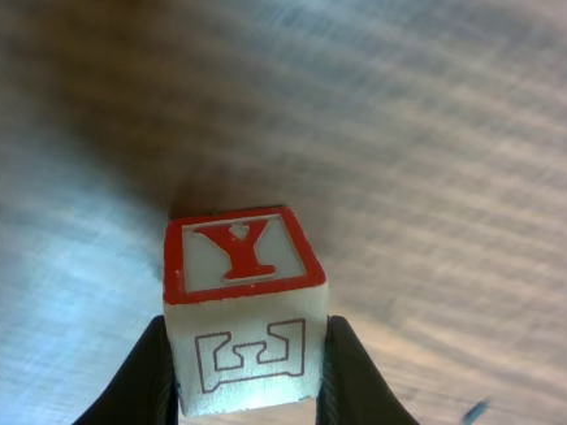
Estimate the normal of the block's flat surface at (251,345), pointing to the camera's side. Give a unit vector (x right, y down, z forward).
x=0.19, y=0.40, z=-0.90
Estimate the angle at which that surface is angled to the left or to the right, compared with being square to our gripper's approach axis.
To the right by 6 deg.
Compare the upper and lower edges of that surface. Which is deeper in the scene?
The lower edge.
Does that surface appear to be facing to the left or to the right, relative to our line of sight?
To the right.
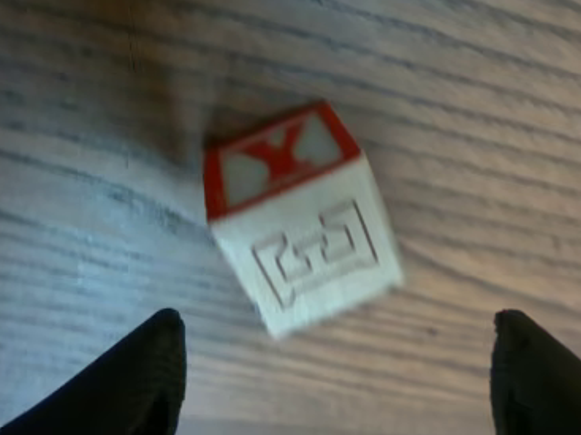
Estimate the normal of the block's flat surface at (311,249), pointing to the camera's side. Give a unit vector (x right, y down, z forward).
x=0.18, y=0.50, z=-0.85
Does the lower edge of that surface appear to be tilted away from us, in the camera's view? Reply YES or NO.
YES
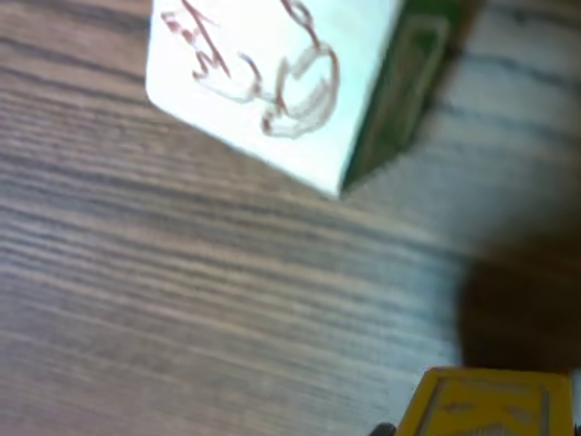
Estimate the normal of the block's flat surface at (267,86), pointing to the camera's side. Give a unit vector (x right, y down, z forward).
x=-0.47, y=0.37, z=-0.80
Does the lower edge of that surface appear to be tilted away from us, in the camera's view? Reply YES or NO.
YES
